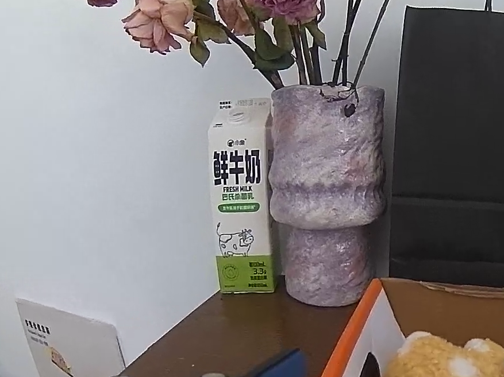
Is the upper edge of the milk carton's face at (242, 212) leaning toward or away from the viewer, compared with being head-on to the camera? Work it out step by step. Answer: Normal (right, down, forward): (-0.22, 0.14, -0.97)
Result: toward
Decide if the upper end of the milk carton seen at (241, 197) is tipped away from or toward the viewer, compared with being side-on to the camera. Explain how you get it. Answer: Ends: upper (237, 99); lower (252, 293)
Axis, lower to upper (right, down, forward): (-0.08, -0.99, -0.12)
Result: toward
